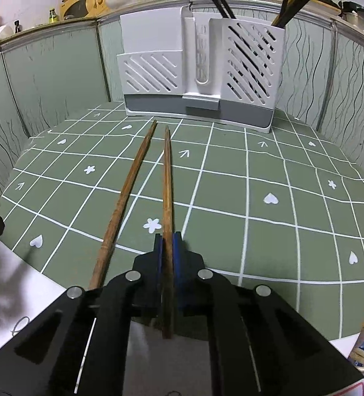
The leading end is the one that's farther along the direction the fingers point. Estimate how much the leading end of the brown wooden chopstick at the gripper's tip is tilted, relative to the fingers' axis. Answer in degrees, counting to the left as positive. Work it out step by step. Ends: upper (x=167, y=125); lower (x=168, y=338)
Axis, lower to upper (right, down, forward): [-0.06, -0.73, 0.68]
Fingers: [-0.09, -0.27, 0.96]
Result: 0
